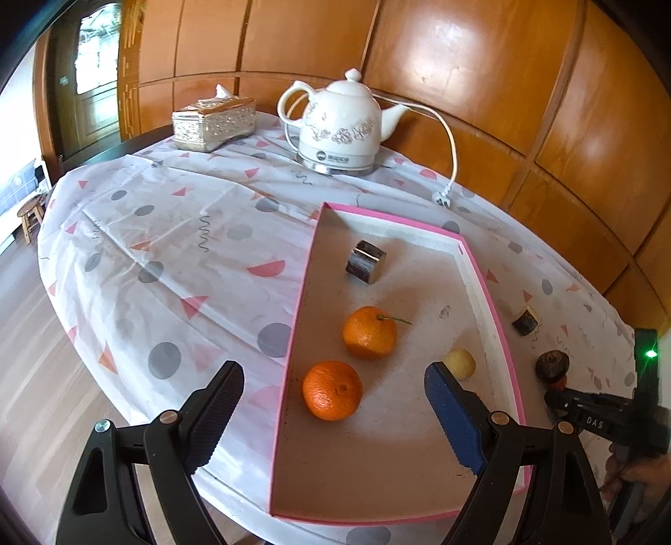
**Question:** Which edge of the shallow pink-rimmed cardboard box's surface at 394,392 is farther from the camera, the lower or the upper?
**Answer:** the upper edge

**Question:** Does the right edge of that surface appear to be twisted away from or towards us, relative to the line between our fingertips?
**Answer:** away from us

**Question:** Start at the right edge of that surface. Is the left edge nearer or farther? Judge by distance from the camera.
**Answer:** nearer

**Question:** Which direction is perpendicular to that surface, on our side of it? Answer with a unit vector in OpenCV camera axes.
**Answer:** x=0.19, y=-0.69, z=-0.70

